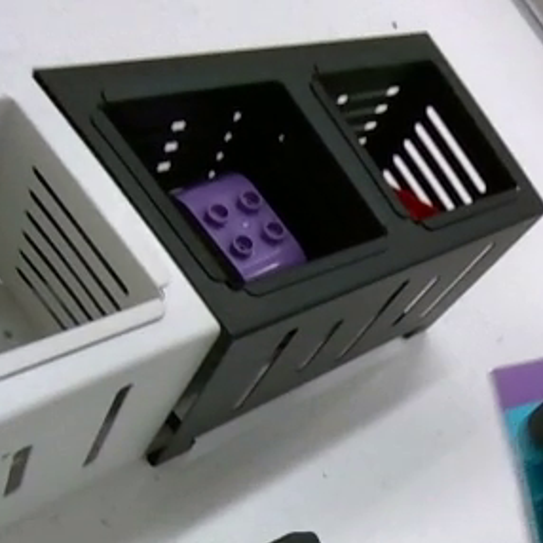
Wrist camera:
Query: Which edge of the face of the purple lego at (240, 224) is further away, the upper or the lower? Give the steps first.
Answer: Normal (right, down, forward): (0.24, -0.50, -0.83)
Result: the upper edge
